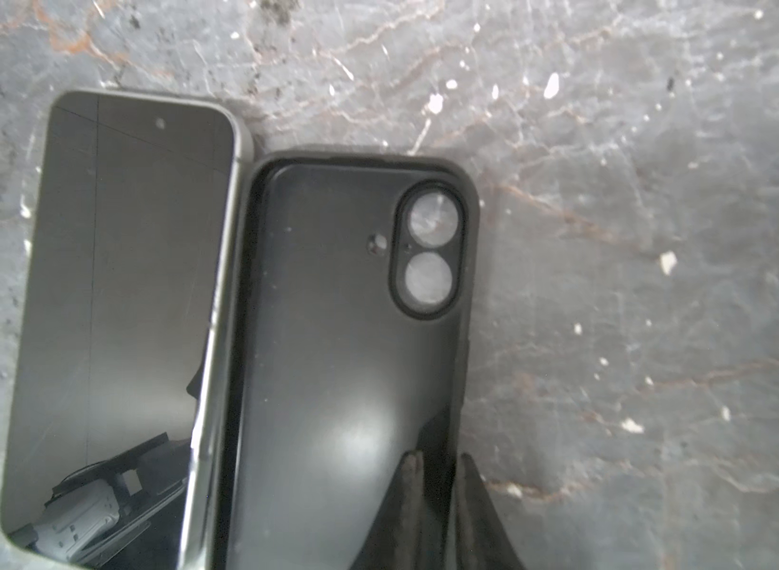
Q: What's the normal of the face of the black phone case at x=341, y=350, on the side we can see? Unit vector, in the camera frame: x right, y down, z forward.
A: (-0.24, -0.02, -0.97)
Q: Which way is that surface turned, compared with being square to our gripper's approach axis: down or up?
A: up
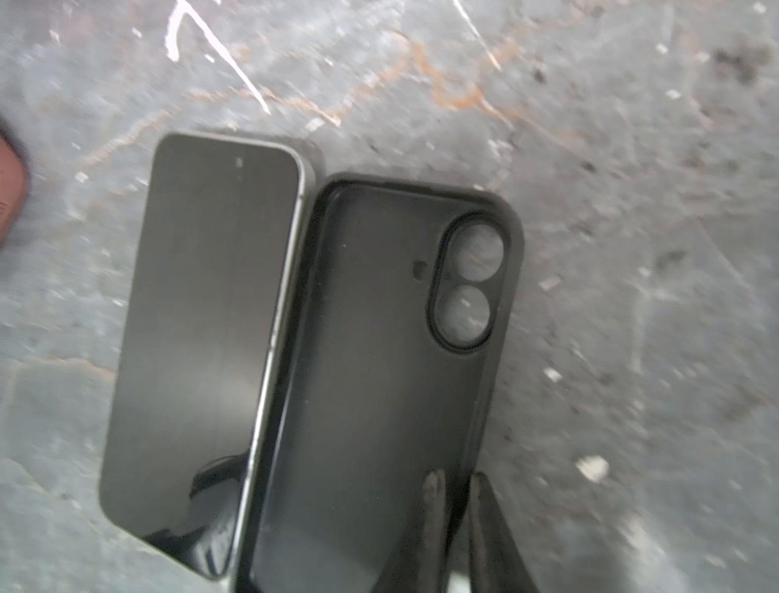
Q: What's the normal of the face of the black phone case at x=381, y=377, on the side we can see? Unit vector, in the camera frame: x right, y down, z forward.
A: (-0.41, -0.02, -0.91)
